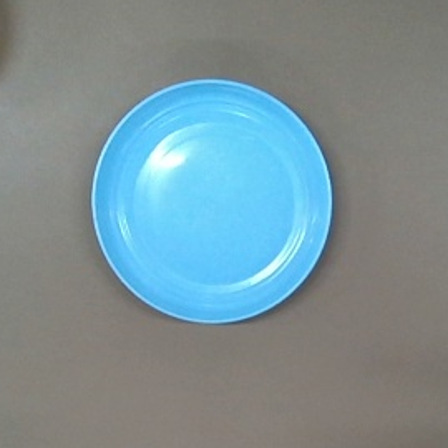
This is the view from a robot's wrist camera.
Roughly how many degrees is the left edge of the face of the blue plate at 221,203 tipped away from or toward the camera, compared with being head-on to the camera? 4 deg away from the camera
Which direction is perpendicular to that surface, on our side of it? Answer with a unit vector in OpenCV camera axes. [-0.07, 0.02, -1.00]
